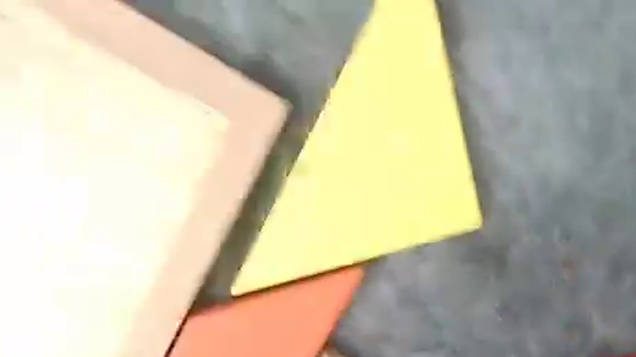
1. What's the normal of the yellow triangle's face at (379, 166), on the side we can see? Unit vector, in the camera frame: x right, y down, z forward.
[-0.06, 0.08, -0.99]
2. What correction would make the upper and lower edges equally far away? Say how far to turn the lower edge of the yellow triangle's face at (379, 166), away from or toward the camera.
Turn it toward the camera by 4°.
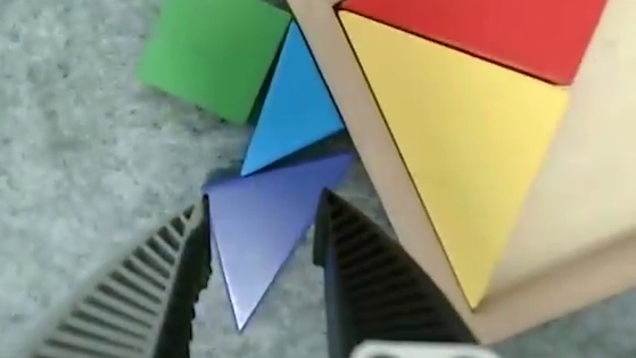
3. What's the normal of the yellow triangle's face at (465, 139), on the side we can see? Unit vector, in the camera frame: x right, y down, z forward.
[0.05, 0.21, -0.98]
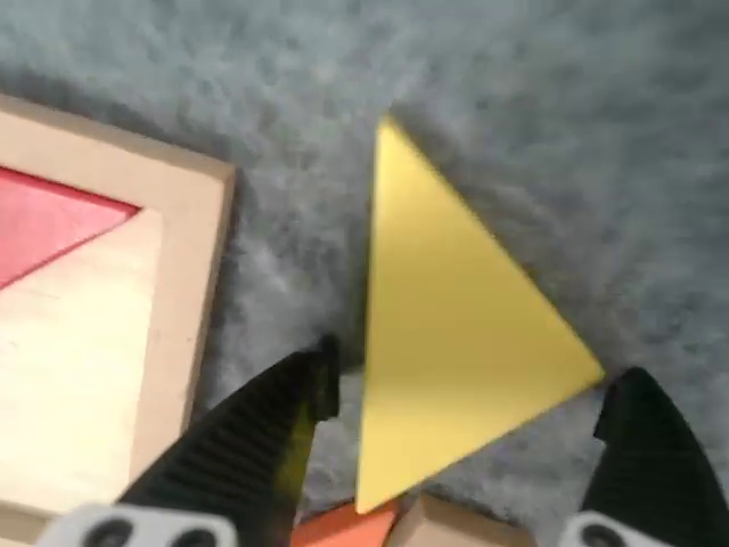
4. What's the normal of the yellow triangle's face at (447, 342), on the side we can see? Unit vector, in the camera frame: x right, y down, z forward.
[-0.05, 0.41, -0.91]
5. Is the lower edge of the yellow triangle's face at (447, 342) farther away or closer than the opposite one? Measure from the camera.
Farther away.
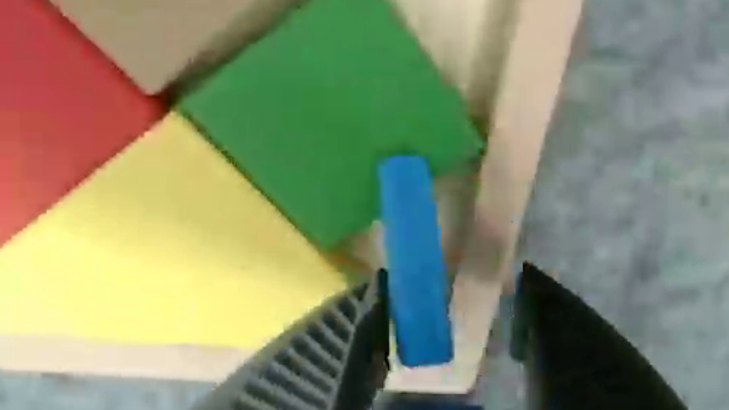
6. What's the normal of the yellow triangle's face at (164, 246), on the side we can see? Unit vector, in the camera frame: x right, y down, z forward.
[0.00, 0.52, -0.85]
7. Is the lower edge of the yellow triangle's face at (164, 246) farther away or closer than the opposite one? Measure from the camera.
Farther away.
